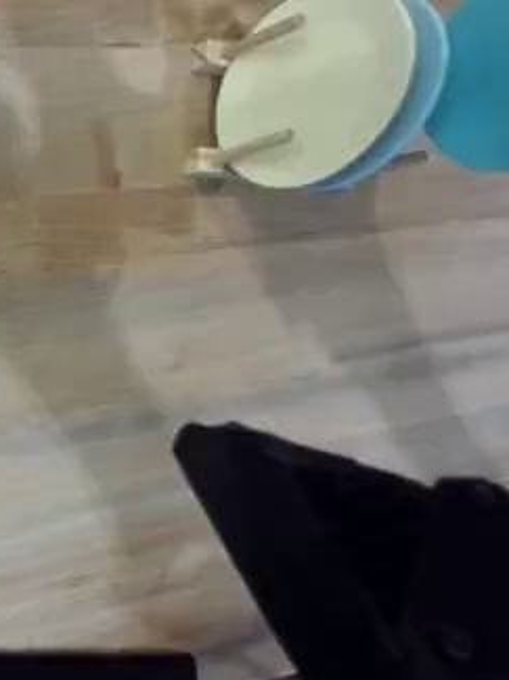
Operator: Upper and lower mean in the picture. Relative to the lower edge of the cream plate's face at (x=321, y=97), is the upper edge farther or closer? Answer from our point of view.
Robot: farther
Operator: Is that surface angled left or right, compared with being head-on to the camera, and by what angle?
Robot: left by 33°
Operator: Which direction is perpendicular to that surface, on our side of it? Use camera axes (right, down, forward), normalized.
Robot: [-0.56, -0.09, -0.83]
